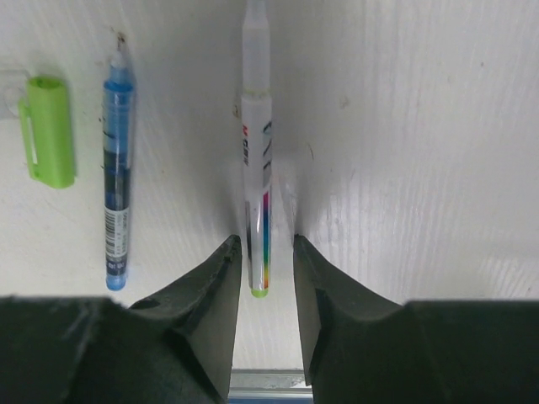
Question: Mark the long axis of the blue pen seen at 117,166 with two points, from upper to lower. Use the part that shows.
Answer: 120,35 and 115,290

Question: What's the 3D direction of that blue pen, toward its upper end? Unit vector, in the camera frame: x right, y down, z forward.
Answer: x=0.28, y=-0.77, z=-0.57

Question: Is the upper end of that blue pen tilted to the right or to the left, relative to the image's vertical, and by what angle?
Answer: right by 1°

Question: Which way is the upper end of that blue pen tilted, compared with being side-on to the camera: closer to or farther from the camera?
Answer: closer

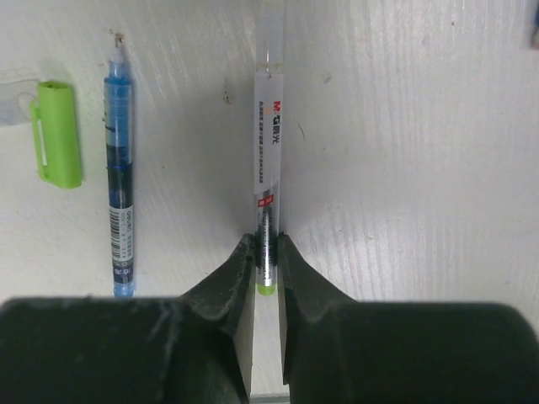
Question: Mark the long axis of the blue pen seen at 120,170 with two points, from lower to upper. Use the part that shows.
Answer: 122,297 and 118,34

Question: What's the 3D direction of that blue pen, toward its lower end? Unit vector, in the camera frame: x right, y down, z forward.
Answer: x=-0.20, y=0.87, z=0.46

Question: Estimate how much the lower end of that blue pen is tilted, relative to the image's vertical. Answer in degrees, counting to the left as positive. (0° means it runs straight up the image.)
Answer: -1

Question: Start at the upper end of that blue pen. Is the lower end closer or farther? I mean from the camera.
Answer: farther

